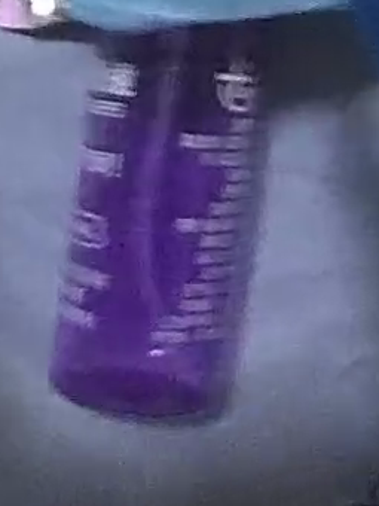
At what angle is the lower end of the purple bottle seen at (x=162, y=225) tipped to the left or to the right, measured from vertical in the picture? left by 7 degrees
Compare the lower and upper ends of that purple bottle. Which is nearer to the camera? upper
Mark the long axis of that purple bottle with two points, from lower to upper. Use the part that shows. (x=135, y=423) and (x=182, y=23)
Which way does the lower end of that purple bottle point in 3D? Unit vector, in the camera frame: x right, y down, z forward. (-0.09, 0.96, 0.25)
